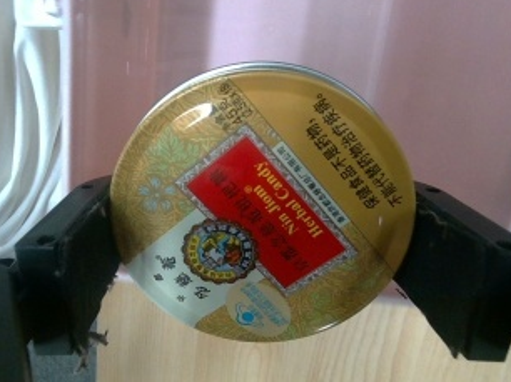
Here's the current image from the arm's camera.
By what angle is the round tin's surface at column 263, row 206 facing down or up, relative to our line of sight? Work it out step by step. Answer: Normal (right, down, forward): (0.03, 0.34, -0.94)
Result: 22° down
